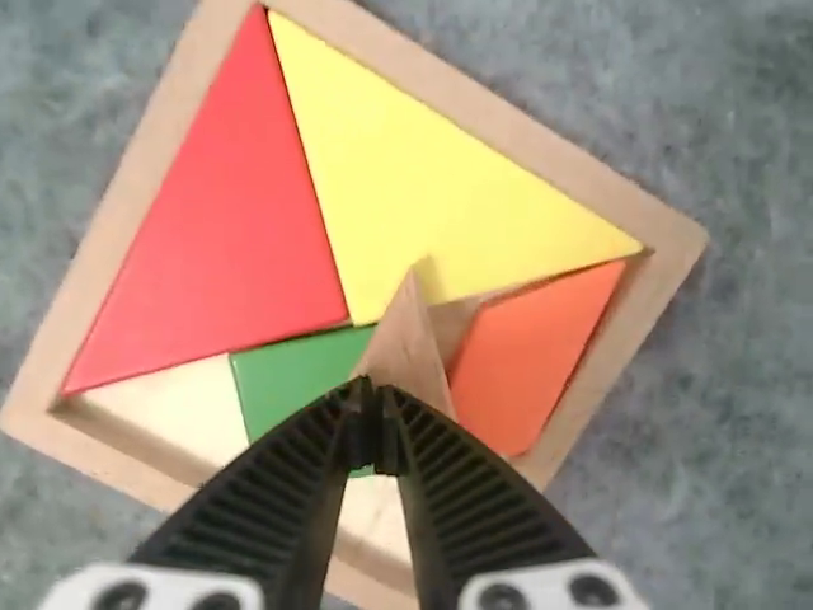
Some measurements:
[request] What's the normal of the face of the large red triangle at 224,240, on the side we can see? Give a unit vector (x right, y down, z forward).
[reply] (0.02, 0.19, -0.98)
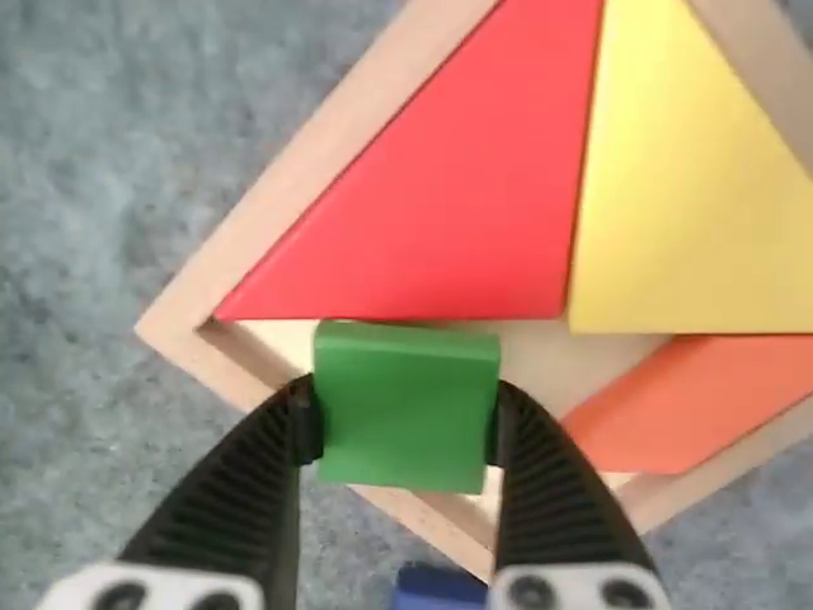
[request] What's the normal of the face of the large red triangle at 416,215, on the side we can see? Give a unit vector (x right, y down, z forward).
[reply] (-0.03, 0.46, -0.89)
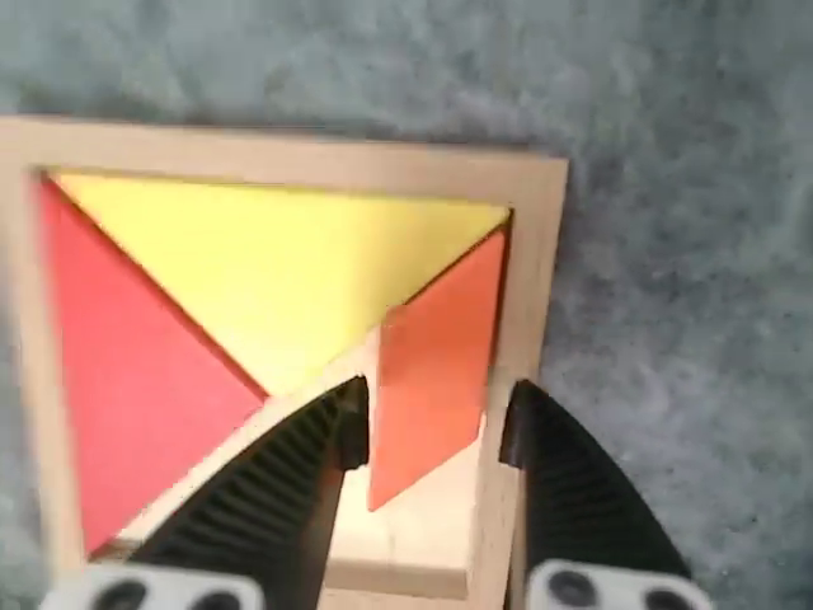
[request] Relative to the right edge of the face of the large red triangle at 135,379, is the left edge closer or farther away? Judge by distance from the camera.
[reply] Farther away
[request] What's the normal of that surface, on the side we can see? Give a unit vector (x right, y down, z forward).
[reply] (-0.08, 0.29, -0.95)
